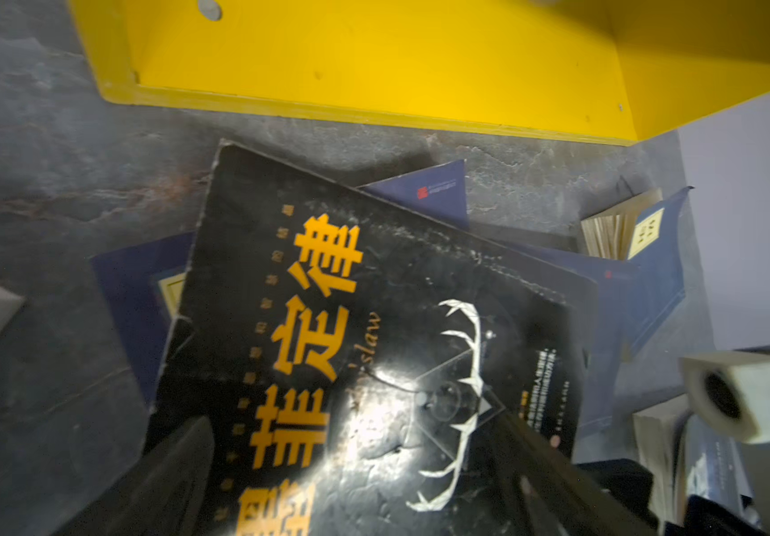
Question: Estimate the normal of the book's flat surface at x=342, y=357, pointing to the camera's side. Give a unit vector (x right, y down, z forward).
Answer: [0.53, 0.02, -0.85]

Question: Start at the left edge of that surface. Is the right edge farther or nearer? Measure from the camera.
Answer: Farther.

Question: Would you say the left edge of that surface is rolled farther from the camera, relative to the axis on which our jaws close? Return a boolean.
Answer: False

